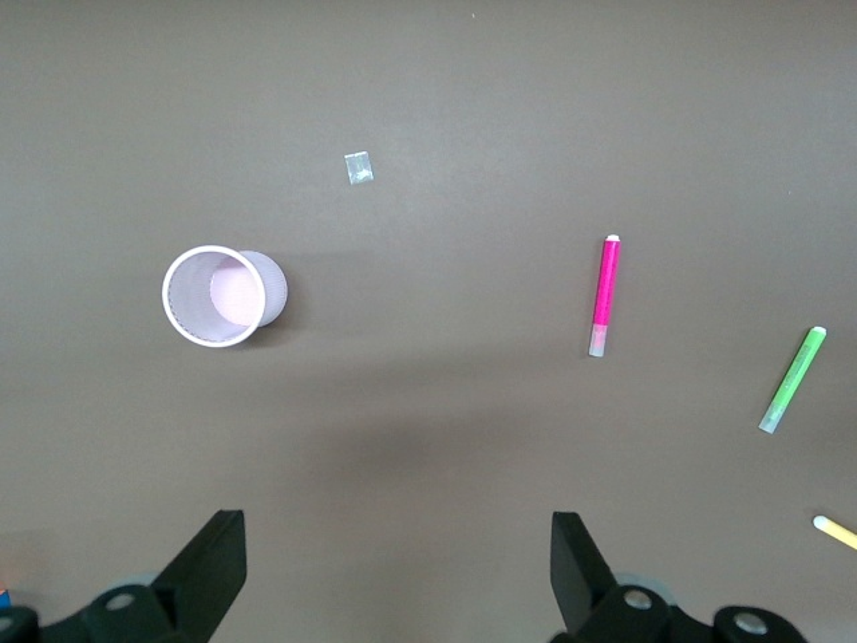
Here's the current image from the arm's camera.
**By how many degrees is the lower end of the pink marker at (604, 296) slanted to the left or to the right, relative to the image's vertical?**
8° to the left.

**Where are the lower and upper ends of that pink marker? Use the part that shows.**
(595, 356) and (613, 234)

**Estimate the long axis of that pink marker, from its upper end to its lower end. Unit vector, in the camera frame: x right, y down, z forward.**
x=-0.08, y=0.98, z=0.19

